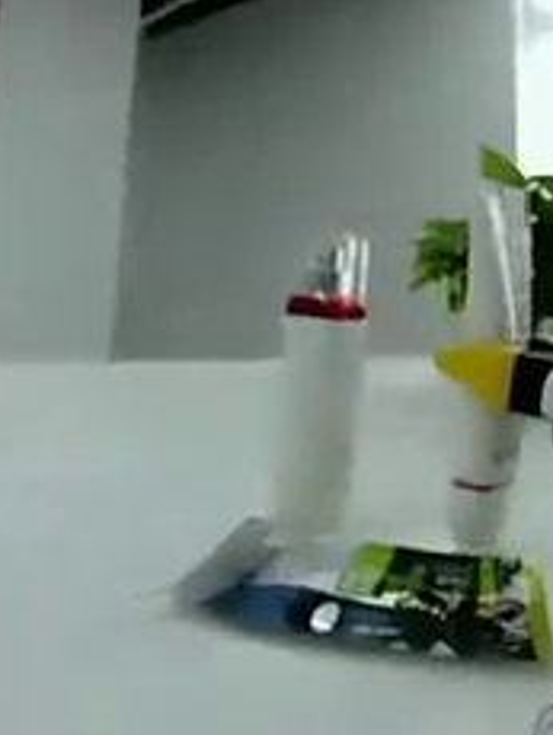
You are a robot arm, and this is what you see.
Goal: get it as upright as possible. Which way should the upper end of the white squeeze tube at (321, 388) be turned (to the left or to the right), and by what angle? 0°
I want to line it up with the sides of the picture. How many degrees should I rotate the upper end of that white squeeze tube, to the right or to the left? Turn it left by 6°
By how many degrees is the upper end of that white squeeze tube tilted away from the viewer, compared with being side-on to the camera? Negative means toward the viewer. -7
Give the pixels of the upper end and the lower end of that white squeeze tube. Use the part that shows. (334, 235) and (303, 541)
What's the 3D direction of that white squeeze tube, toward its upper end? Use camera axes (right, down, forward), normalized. (0.09, -0.99, -0.10)
